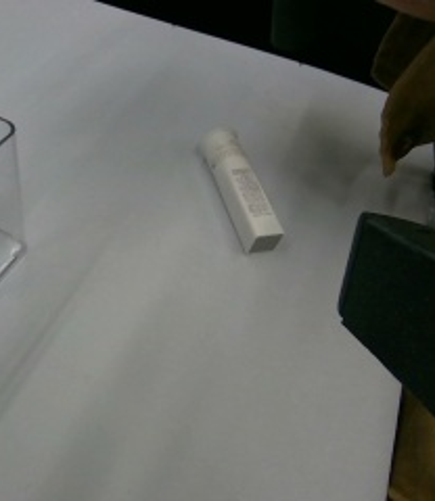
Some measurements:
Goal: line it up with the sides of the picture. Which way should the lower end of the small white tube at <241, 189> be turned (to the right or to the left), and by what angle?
Turn it 25 degrees to the left

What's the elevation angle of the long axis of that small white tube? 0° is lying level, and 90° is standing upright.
4 degrees

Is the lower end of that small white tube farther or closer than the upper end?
Closer

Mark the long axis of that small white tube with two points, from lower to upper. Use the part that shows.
<269, 249> and <212, 130>

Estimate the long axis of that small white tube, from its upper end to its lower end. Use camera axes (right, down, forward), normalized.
x=0.32, y=0.83, z=-0.46

